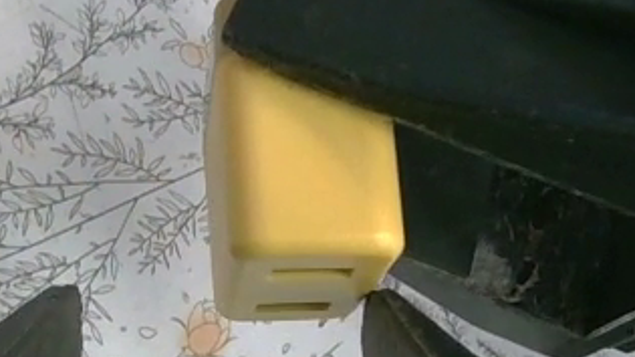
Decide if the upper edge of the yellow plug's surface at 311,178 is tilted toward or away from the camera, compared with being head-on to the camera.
away
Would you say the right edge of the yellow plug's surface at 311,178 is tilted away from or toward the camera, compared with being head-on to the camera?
away
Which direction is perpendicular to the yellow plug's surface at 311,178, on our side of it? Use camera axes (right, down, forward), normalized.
x=0.19, y=-0.24, z=-0.95
